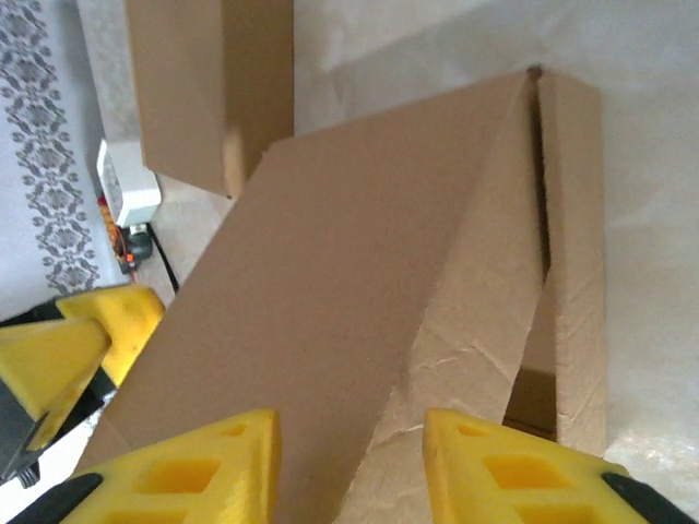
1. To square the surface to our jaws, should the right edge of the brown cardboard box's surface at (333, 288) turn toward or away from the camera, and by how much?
turn it 37 degrees away from the camera
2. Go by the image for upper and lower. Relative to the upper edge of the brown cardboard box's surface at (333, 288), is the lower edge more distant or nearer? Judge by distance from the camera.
nearer
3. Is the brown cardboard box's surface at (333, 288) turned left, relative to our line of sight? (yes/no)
yes
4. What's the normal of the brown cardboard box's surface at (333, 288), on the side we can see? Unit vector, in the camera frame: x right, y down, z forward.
(-0.60, -0.55, -0.58)
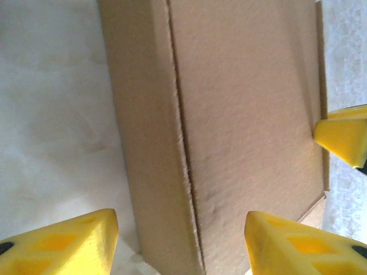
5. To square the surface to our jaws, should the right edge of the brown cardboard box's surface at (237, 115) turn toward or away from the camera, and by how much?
turn it 40 degrees toward the camera
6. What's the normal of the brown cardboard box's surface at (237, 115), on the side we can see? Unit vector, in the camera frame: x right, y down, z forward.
(0.65, 0.04, -0.76)
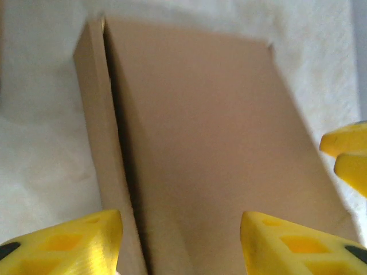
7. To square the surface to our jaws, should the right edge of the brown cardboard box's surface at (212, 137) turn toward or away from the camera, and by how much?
turn it 32 degrees toward the camera
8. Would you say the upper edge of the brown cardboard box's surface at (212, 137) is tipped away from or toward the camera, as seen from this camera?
away from the camera
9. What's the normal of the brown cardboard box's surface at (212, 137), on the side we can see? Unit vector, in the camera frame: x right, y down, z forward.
(0.53, -0.28, -0.80)
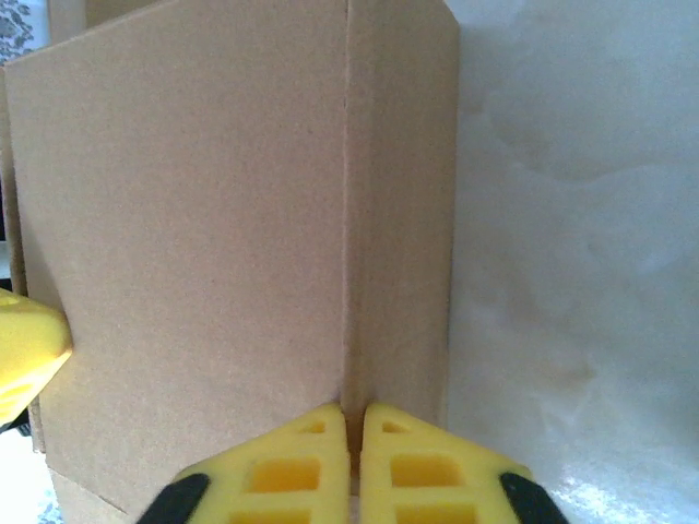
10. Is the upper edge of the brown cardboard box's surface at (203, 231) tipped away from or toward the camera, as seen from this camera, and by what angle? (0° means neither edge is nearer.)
7 degrees toward the camera
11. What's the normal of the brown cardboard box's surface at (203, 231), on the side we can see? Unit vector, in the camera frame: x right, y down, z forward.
(-0.53, 0.13, -0.84)
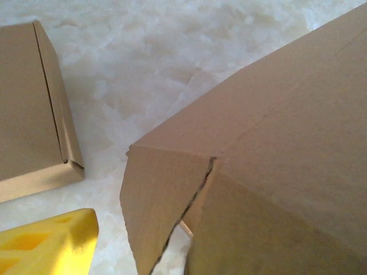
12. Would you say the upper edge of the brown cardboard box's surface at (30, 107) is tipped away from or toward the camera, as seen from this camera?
away from the camera
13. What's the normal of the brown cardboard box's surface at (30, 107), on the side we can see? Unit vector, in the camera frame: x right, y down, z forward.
(0.16, -0.31, -0.94)
